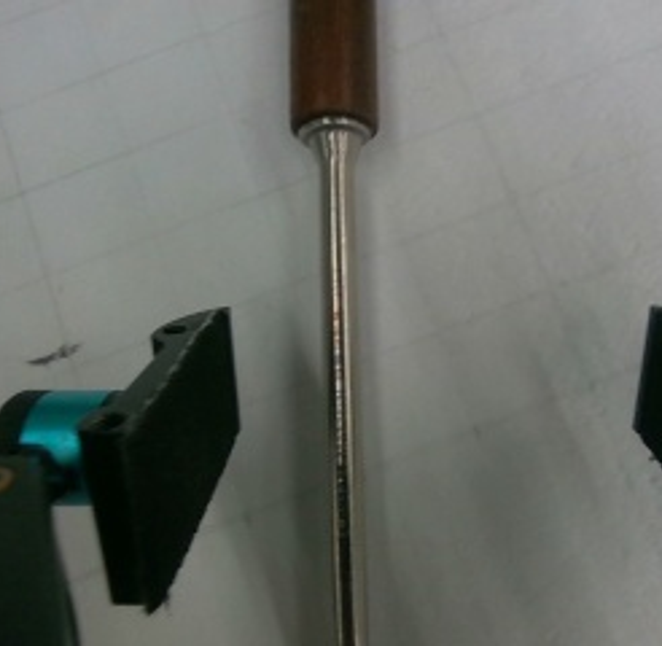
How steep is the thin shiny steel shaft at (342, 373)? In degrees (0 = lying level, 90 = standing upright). 1 degree.
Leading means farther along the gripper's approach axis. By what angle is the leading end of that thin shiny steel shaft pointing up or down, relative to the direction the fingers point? Up by 65 degrees.
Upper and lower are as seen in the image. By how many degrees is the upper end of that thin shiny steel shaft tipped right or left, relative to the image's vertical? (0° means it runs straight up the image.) Left by 2 degrees.
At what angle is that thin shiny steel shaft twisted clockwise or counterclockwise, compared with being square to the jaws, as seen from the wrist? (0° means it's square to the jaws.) Counterclockwise by 3 degrees.
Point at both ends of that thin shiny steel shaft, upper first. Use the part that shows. (333, 119) and (352, 645)
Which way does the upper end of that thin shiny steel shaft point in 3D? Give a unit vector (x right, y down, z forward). (-0.03, -0.99, 0.12)
